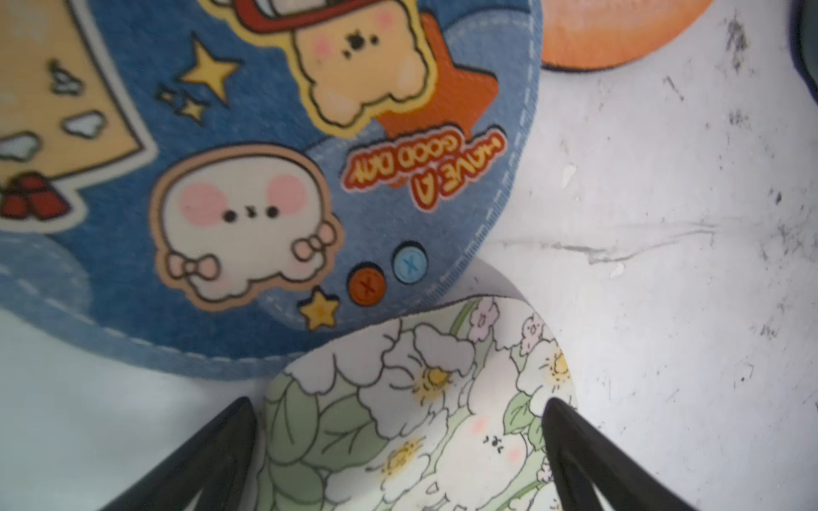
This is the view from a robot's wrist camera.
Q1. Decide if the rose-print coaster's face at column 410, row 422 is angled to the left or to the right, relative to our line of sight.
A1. to the right

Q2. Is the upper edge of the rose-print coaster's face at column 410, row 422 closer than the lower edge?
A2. yes

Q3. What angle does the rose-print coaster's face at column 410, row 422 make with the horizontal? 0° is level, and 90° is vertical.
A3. 2 degrees

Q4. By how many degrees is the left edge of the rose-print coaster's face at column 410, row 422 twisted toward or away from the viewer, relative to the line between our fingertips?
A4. 20 degrees toward the viewer

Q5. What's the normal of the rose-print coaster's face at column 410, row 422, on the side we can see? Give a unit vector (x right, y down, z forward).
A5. x=0.36, y=0.16, z=-0.92

